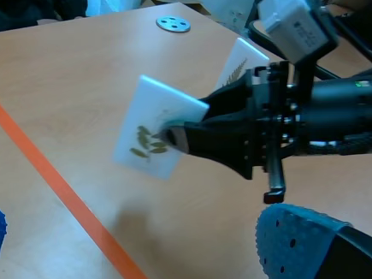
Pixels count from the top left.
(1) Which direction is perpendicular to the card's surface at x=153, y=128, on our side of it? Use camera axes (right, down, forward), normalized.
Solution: x=-0.02, y=0.54, z=-0.84
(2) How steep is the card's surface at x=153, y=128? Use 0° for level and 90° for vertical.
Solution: 84°
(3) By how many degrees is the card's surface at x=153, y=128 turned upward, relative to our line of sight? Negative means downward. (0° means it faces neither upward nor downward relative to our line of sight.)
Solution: -31
